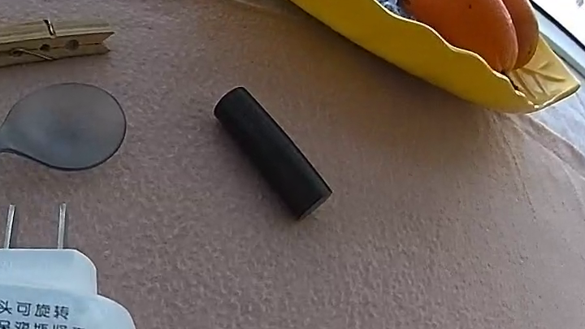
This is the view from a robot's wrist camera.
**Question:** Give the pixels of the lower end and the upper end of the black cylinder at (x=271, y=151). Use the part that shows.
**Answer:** (x=316, y=209) and (x=224, y=95)

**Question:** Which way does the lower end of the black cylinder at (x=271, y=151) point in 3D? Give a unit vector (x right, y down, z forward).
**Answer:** [0.62, 0.76, -0.20]

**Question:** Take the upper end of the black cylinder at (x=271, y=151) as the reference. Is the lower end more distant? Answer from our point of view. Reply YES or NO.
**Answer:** NO

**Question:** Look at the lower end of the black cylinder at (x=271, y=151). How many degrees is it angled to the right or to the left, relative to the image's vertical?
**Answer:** Right by 39 deg

